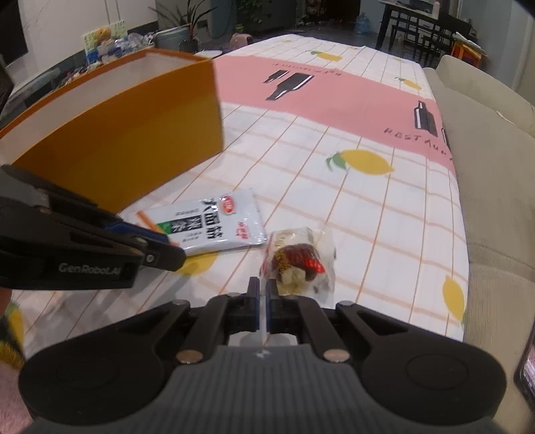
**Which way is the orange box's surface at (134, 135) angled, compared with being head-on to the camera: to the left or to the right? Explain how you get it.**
Normal (right, down, forward): (0.67, 0.57, -0.47)
Result: right

